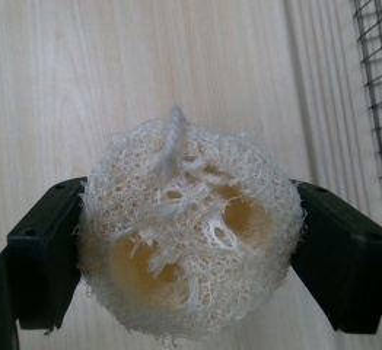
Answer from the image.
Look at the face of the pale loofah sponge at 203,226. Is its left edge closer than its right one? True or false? True
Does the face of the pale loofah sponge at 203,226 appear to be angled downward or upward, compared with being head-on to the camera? Down
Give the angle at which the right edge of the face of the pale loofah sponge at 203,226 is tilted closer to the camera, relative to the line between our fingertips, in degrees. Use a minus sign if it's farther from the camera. -2
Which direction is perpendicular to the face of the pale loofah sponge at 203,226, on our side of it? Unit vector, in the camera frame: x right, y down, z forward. (0.15, 0.07, -0.99)
